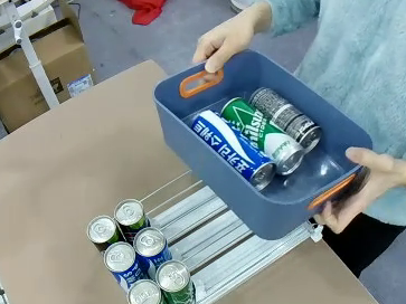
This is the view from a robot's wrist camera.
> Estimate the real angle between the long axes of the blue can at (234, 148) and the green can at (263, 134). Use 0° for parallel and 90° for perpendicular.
8°.
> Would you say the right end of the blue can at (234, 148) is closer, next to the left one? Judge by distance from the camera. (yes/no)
Yes.
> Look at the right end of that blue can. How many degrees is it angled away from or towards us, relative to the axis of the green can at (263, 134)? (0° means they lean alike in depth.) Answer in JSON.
{"direction": "away", "degrees": 8}
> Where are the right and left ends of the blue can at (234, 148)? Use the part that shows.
(271, 180) and (197, 117)
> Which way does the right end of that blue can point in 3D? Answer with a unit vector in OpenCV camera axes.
x=0.70, y=0.61, z=-0.38
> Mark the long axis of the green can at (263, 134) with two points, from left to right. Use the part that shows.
(228, 102) and (298, 166)
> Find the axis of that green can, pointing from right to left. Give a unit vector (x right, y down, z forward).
x=-0.61, y=-0.62, z=0.50
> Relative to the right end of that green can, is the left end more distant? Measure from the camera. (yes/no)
Yes.
